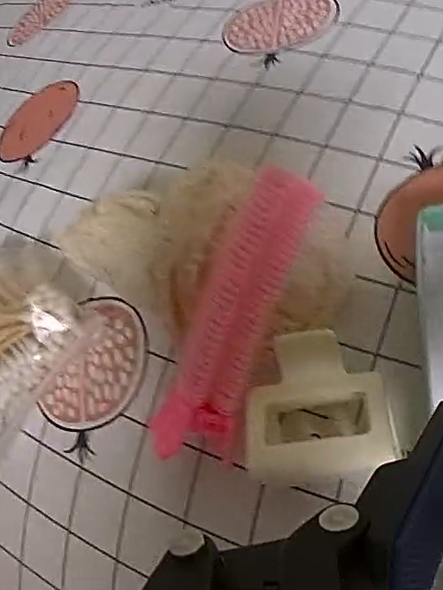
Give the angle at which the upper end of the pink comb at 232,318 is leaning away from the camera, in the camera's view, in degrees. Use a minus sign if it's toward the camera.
-19

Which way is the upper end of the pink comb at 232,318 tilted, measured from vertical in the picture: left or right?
right

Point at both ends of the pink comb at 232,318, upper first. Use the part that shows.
297,175 and 184,468

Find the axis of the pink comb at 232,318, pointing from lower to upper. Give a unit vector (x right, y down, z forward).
x=0.39, y=-0.88, z=-0.28

